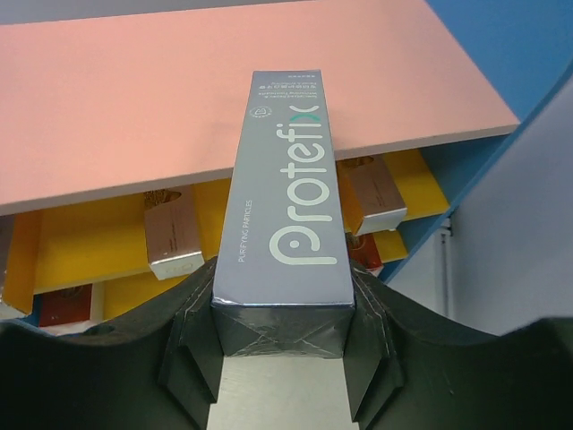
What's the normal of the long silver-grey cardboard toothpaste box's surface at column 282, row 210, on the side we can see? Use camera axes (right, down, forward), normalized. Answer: (-0.02, -0.69, -0.72)
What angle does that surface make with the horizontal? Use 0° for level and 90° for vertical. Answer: 15°
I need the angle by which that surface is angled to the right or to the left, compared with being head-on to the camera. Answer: left by 2°
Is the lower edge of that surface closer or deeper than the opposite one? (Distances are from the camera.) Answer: closer
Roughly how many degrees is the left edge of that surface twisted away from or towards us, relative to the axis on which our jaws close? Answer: away by 2°
